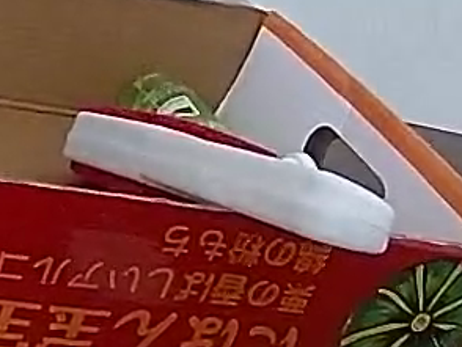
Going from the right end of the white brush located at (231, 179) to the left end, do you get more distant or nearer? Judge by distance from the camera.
more distant
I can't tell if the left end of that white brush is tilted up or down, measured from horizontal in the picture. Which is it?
up
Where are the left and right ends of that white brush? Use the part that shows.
(67, 131) and (391, 232)
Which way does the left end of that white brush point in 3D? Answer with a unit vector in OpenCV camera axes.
x=-0.43, y=-0.12, z=0.89
